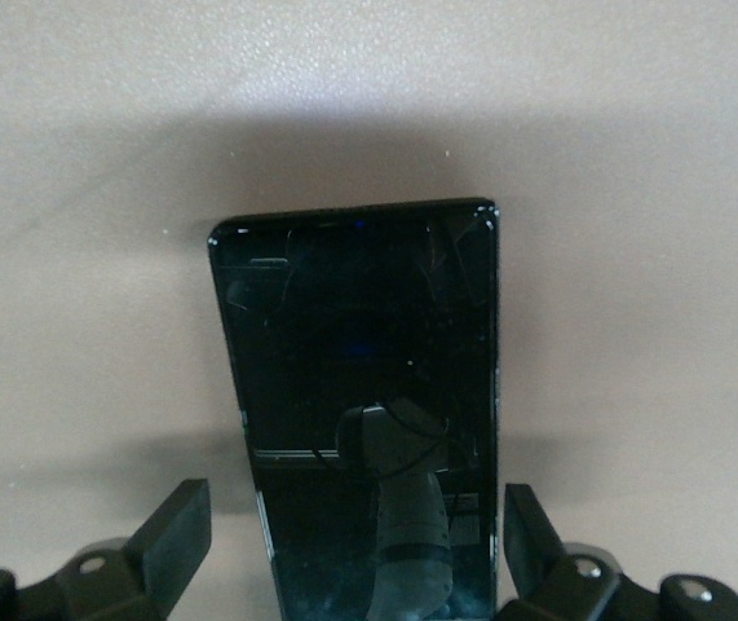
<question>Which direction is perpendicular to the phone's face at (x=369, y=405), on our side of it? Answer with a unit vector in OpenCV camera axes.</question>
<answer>(-0.02, 0.33, -0.94)</answer>
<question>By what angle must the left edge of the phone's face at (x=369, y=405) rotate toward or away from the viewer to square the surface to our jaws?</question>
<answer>Turn it 1 deg away from the viewer</answer>
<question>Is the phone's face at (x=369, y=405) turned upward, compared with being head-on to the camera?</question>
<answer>No</answer>
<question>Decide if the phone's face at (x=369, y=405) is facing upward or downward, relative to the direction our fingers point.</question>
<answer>Down</answer>
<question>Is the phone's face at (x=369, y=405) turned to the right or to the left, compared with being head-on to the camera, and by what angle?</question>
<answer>1 deg left</answer>
